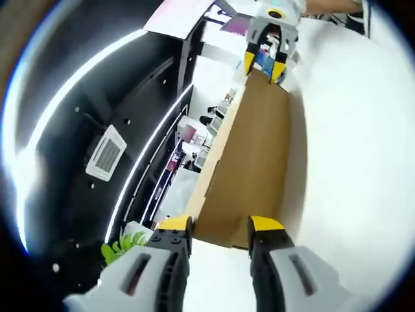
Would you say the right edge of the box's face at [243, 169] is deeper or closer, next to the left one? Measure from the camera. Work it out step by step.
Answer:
Normal (right, down, forward): x=0.31, y=-0.30, z=-0.90
Result: deeper
